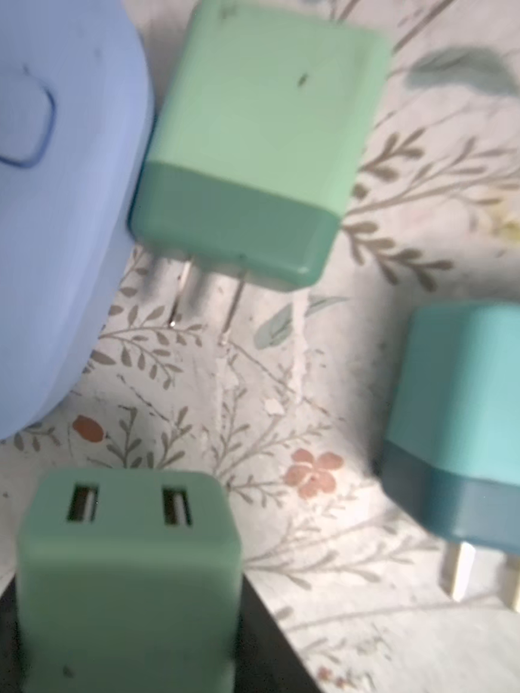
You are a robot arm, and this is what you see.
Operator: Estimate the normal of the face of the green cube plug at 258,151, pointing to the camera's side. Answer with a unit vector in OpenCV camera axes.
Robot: [0.17, 0.06, -0.98]
